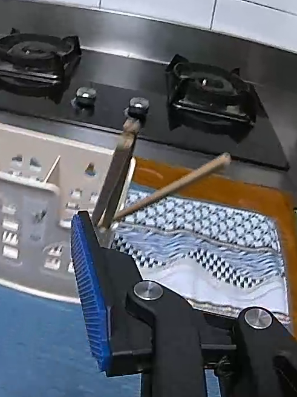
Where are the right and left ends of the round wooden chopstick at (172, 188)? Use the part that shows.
(230, 156) and (113, 217)
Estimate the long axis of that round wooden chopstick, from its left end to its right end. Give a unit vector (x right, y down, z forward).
(0.62, -0.31, -0.72)
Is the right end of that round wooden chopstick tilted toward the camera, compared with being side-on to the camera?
yes
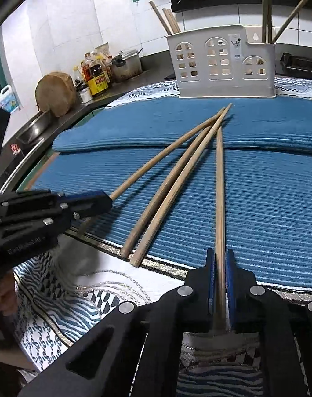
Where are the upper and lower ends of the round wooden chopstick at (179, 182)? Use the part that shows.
(231, 104) and (134, 265)
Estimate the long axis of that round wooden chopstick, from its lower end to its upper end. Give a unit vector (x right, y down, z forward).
(0.49, -0.77, 0.41)
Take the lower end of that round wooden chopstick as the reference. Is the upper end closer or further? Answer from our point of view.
further
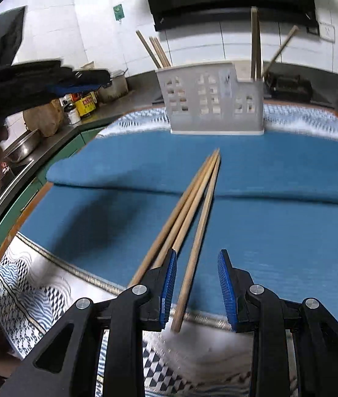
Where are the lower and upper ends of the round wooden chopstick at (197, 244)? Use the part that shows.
(174, 332) and (218, 155)
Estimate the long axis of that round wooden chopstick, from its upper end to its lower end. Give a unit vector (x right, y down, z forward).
(-0.31, 0.75, -0.59)
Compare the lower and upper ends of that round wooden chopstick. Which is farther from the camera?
upper
